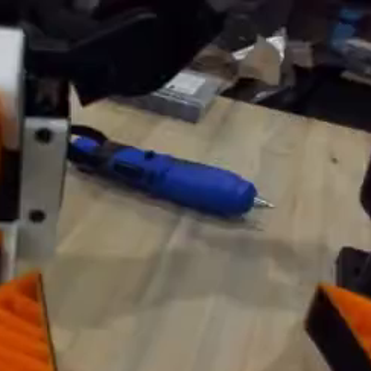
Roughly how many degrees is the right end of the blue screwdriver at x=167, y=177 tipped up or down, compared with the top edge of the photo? Down by 17 degrees.
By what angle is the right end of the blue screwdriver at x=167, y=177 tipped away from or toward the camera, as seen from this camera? Toward the camera by 13 degrees.
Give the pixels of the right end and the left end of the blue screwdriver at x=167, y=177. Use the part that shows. x=271, y=208 and x=67, y=147
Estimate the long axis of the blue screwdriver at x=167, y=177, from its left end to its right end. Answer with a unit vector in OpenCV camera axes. [0.93, 0.30, -0.19]
